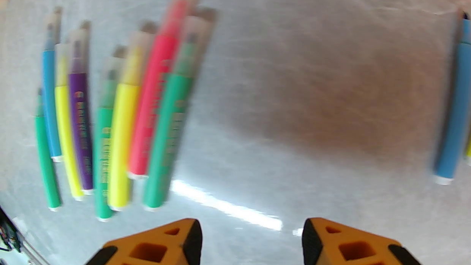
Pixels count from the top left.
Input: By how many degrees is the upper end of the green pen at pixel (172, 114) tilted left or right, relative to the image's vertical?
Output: right by 14 degrees
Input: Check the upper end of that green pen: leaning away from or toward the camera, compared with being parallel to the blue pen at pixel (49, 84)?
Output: toward the camera
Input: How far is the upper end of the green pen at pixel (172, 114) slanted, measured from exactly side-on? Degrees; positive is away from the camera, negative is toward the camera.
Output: -10
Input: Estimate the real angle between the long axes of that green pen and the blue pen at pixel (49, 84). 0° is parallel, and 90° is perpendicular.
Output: 23 degrees
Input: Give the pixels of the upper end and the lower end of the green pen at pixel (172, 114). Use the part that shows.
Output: (200, 17) and (153, 211)
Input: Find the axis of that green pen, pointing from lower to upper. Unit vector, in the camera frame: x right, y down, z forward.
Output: (0.26, -0.95, -0.16)
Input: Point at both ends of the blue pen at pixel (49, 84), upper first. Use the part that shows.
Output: (54, 7) and (56, 162)
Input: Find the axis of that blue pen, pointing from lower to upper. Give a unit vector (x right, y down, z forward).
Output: (-0.13, -0.99, -0.06)
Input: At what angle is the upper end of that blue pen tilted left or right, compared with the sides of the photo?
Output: left by 1 degree
